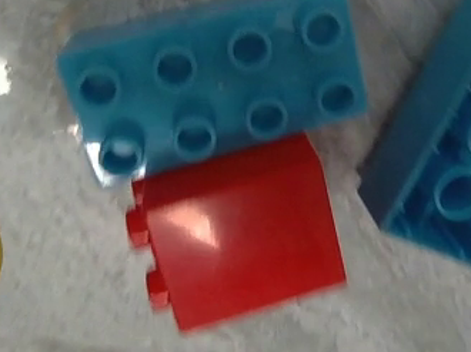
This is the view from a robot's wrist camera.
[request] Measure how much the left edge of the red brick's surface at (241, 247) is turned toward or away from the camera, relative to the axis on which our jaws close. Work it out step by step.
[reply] Normal (right, down, forward): [0.10, 0.46, -0.88]
Line between the fingertips: [1.00, -0.01, -0.06]
Result: Toward by 9°.
